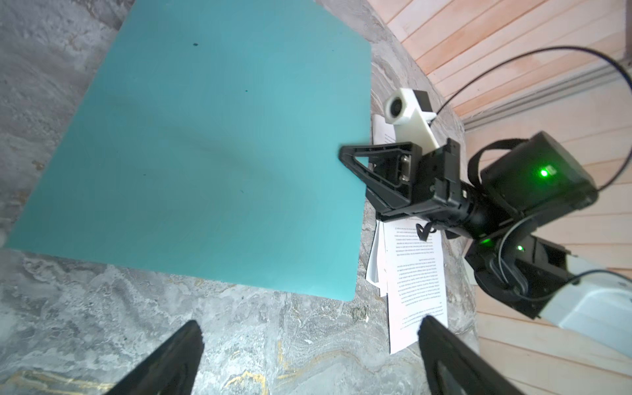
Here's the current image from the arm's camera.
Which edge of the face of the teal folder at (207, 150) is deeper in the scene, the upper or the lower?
the upper edge
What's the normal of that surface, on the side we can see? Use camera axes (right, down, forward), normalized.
(0.45, -0.24, -0.86)
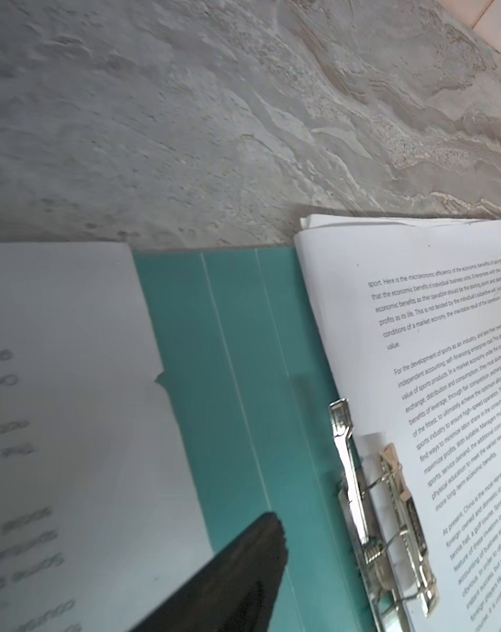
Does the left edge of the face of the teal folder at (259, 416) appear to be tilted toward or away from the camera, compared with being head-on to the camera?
toward the camera
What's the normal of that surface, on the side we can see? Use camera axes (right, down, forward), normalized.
(0.25, -0.28, -0.93)
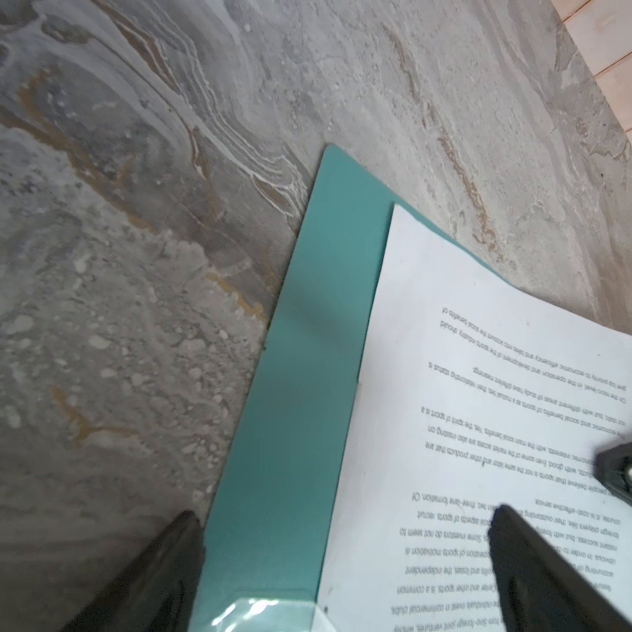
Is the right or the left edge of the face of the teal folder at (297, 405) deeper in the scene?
the right edge
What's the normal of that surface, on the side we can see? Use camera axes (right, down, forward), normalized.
(0.49, -0.14, -0.86)
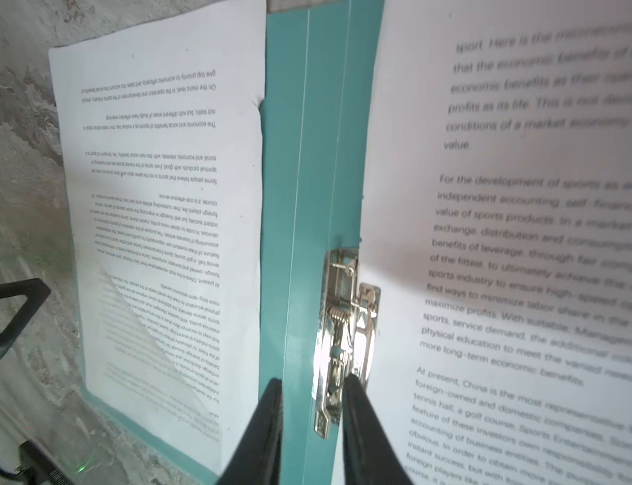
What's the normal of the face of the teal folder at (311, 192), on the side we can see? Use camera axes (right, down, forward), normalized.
(-0.38, 0.17, -0.91)
